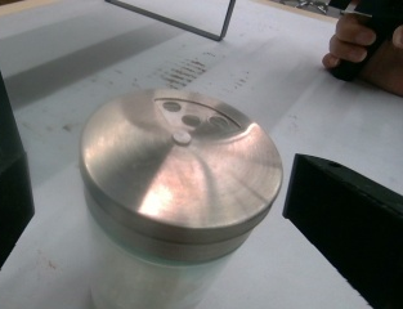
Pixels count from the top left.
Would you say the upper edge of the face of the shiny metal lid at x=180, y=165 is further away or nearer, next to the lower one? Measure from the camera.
Further away
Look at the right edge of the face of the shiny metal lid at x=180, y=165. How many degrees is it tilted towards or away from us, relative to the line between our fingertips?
4° away from us
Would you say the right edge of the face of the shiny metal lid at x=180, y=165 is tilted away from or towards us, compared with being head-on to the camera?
Away from us
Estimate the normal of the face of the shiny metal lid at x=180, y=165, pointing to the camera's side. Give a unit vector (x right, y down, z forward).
(0.24, -0.70, -0.67)
